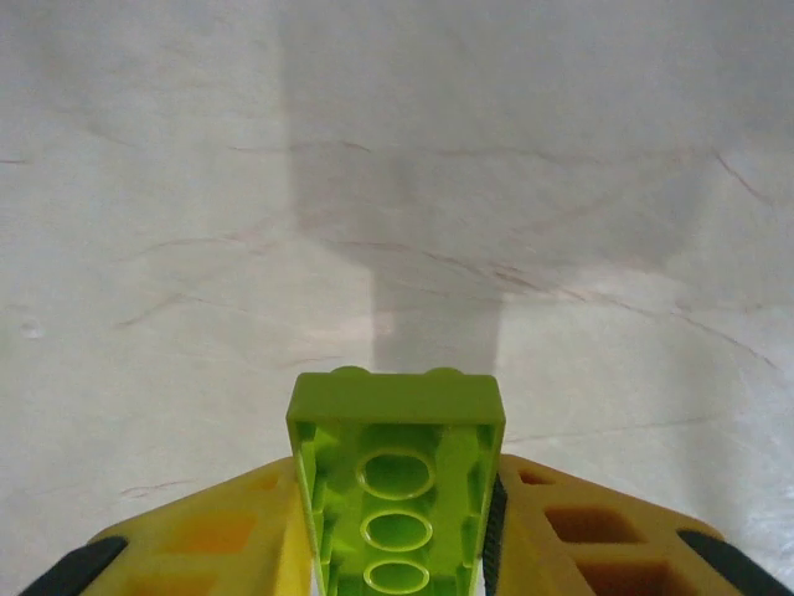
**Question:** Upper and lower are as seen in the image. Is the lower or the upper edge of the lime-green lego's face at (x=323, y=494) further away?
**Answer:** the lower edge

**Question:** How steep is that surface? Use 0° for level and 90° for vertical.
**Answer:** 8 degrees

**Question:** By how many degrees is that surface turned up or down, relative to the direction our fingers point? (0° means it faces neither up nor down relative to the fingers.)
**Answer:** down by 3 degrees

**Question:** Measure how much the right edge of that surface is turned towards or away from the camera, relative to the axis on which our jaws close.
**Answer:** towards the camera by 1 degree

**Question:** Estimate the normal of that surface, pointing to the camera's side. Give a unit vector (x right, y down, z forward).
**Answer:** (-0.02, 0.49, -0.87)

